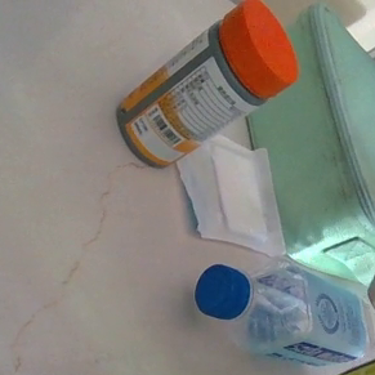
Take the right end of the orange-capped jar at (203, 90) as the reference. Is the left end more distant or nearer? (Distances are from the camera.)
more distant
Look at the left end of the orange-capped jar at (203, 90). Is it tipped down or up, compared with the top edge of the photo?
down
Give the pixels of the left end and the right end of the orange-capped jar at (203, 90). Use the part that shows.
(127, 146) and (285, 31)
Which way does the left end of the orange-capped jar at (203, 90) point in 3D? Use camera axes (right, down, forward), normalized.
x=-0.72, y=0.42, z=0.55
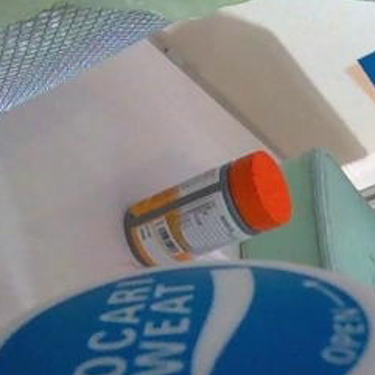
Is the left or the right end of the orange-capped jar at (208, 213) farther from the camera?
left
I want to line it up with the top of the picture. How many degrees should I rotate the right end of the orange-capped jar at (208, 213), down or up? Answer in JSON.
{"turn": "down", "degrees": 22}
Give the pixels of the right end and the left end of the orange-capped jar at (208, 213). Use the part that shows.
(286, 182) and (129, 245)
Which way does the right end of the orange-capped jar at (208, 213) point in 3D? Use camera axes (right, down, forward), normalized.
x=0.82, y=-0.36, z=-0.45
